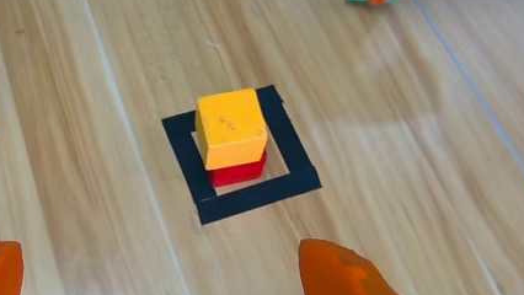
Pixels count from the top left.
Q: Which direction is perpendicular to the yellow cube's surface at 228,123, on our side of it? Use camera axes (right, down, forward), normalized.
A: (0.13, -0.47, -0.87)
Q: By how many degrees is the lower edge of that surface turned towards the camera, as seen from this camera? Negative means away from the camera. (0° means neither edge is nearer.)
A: 31
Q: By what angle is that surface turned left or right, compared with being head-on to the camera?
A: 4° right
